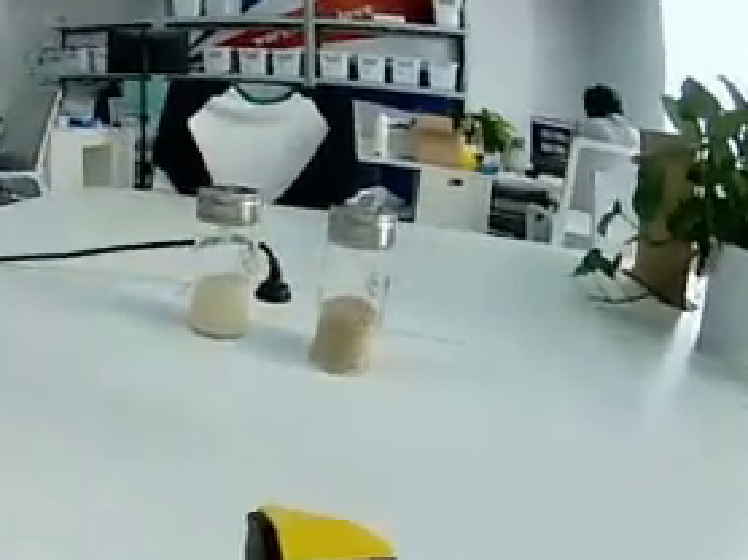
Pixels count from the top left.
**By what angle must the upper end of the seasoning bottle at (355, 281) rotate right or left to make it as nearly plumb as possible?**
0 degrees

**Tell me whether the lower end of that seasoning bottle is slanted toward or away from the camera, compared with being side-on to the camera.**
away

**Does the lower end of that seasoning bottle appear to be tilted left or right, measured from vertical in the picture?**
left

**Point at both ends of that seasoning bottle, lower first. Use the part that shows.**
(338, 374) and (367, 187)

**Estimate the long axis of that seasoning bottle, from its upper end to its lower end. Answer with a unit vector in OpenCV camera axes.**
(-0.16, 0.96, 0.24)

